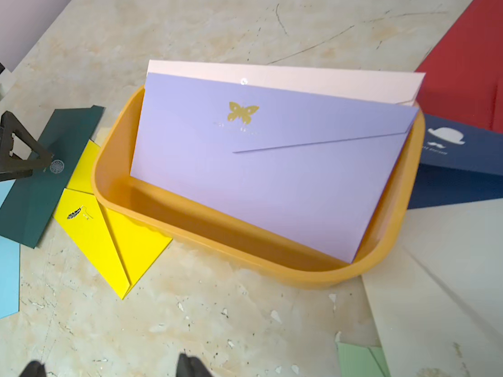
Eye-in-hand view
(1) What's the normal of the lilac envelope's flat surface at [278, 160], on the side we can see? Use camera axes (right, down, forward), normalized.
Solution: x=-0.29, y=0.13, z=-0.95
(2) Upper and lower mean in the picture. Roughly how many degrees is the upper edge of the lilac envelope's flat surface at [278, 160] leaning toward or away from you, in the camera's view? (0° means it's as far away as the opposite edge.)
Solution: 4° toward me.
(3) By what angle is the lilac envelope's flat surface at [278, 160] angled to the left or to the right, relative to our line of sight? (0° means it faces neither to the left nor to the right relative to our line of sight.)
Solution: 13° to the left.
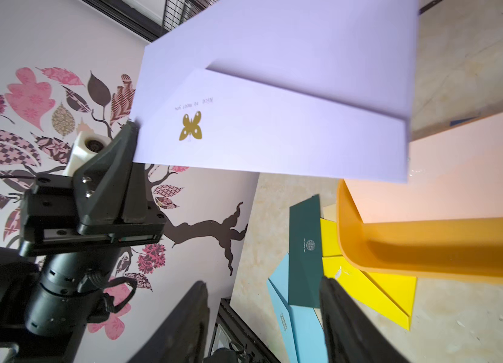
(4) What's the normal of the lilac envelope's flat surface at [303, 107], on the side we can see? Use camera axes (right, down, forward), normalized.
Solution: x=-0.62, y=-0.15, z=-0.77
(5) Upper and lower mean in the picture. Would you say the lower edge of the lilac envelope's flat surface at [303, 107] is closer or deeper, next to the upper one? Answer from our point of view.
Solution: Closer.
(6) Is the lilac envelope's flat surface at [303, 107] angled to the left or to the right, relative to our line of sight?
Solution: To the left.
